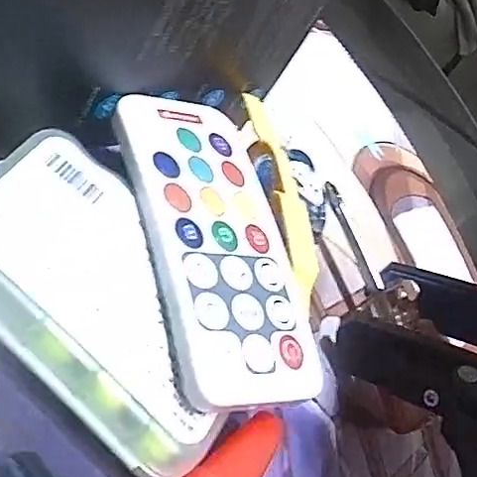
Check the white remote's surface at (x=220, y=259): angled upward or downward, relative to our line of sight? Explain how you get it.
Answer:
Normal (right, down, forward): (0.54, -0.54, -0.65)
Result: Up
